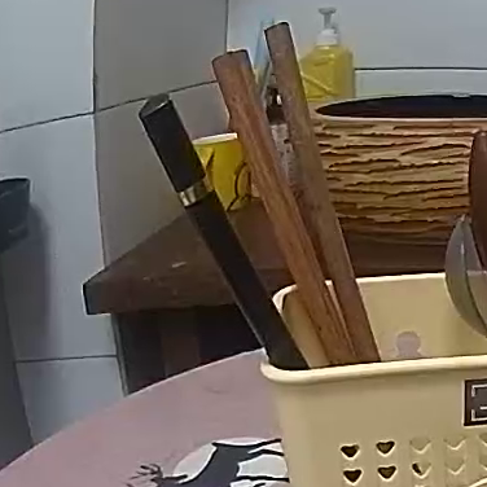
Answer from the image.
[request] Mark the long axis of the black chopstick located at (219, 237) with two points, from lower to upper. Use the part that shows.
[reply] (294, 375) and (151, 97)
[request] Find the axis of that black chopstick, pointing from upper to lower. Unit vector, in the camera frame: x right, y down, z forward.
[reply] (0.43, 0.78, 0.45)
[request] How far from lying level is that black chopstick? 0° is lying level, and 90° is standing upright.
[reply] 65 deg
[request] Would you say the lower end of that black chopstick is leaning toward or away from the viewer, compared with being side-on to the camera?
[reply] Away
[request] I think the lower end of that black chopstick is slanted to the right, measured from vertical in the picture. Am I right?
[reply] Yes
